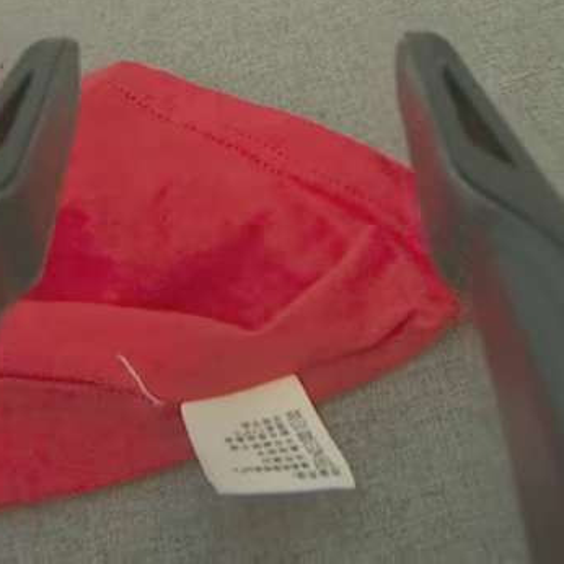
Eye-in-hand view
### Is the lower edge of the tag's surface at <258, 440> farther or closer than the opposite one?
Closer

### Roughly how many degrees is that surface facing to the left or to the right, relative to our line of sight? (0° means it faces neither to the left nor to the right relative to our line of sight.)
6 degrees to the left

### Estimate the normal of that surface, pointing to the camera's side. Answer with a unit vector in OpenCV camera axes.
x=-0.08, y=-0.51, z=-0.86

